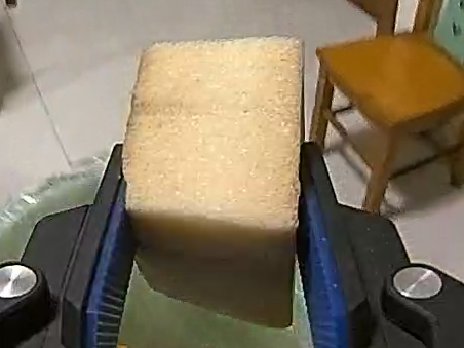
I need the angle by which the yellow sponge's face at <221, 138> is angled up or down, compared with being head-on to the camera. 32° up.
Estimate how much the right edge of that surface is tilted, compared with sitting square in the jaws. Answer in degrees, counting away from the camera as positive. -6
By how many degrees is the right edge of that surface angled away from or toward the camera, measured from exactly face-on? 6° toward.
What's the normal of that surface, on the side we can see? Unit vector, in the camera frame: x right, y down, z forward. x=-0.07, y=-0.48, z=-0.87
